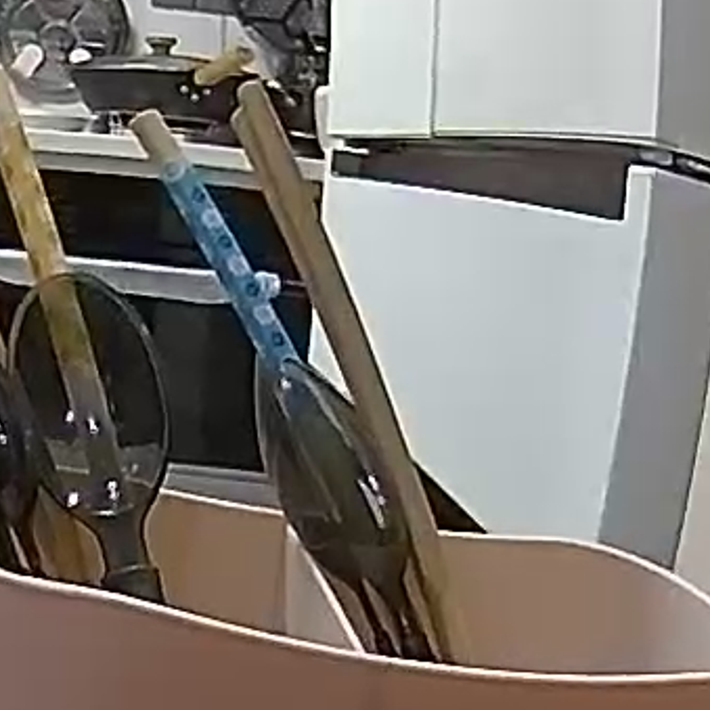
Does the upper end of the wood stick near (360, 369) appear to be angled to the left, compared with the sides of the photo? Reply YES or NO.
YES

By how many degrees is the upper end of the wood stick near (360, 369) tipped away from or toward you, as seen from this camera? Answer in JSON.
{"direction": "away", "degrees": 16}

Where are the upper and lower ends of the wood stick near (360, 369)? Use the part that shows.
(237, 87) and (459, 661)

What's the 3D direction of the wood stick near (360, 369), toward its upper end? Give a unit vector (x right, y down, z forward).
x=-0.33, y=-0.90, z=0.27

